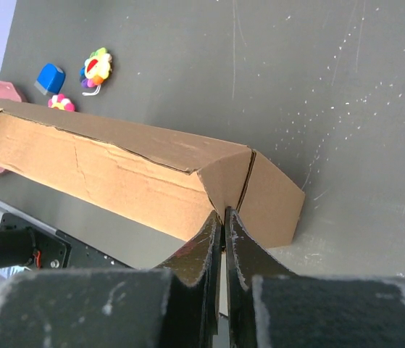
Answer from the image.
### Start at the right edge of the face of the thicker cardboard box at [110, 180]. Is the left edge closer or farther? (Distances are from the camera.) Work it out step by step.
Normal (right, down, forward): [-0.51, -0.09, -0.86]
Result: Farther

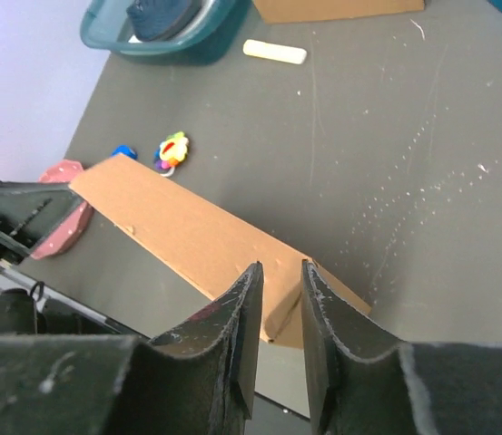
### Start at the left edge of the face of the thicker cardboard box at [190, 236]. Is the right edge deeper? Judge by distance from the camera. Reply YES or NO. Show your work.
Normal (right, down, forward): [-0.18, -0.72, -0.67]
Result: NO

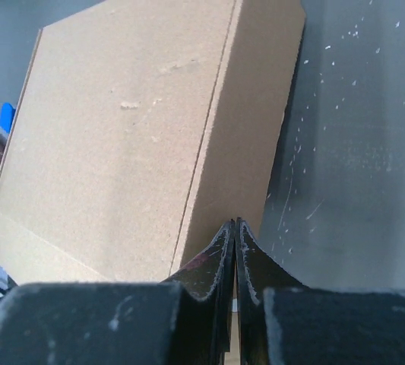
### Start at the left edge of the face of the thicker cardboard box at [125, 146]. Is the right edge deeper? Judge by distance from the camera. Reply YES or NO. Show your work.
Normal (right, down, forward): [-0.67, -0.17, -0.72]
Result: NO

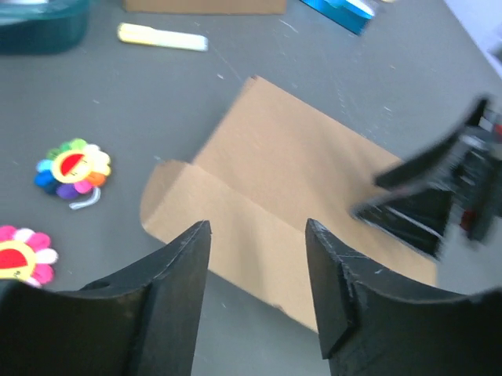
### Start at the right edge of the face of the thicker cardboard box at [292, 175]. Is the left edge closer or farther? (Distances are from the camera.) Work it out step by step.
Normal (right, down, forward): [0.39, -0.51, -0.76]
Result: Closer

